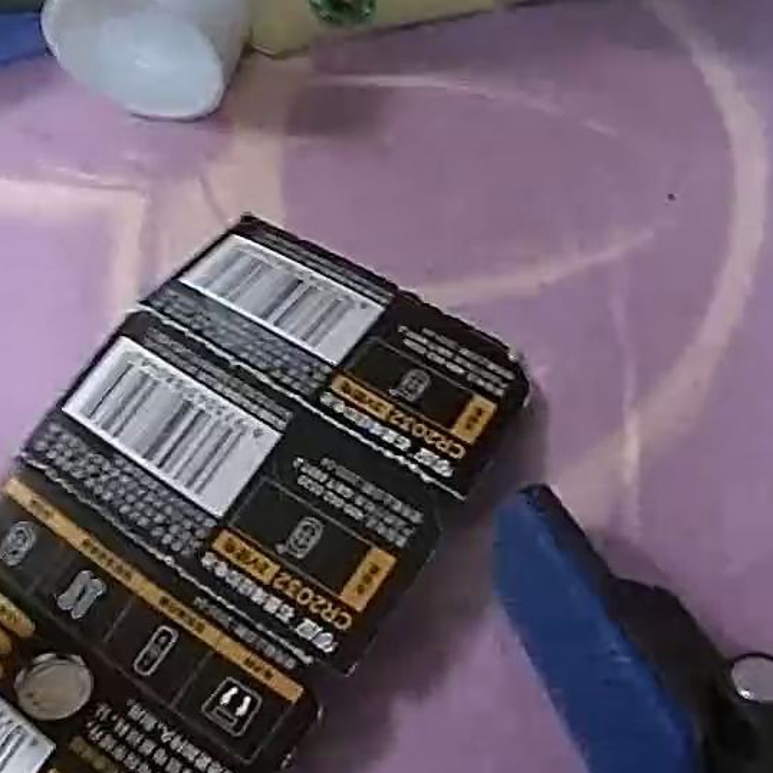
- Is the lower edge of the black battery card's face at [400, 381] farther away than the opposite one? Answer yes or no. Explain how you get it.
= Normal (right, down, forward): (0.07, -0.42, -0.90)
Result: no
